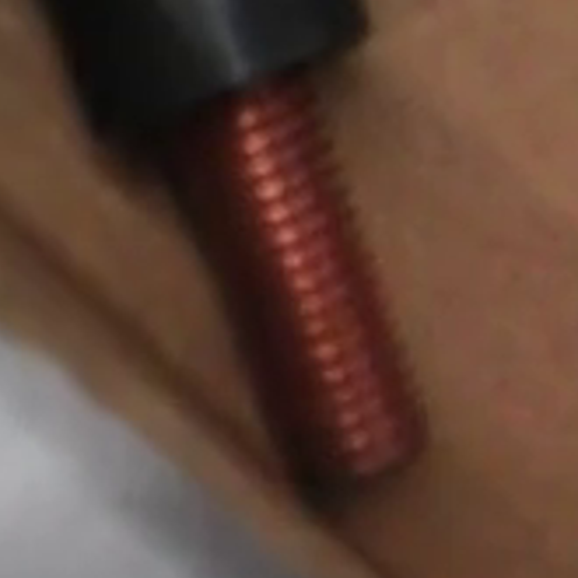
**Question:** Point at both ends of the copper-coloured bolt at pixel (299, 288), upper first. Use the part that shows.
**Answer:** (226, 98) and (373, 480)

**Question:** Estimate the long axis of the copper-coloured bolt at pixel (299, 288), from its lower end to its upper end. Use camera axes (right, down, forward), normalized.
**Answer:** x=-0.35, y=-0.93, z=-0.13

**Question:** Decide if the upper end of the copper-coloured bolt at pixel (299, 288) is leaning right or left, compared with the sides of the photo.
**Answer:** Left.

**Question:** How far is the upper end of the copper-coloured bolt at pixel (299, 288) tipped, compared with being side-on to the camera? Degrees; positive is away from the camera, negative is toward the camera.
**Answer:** -8

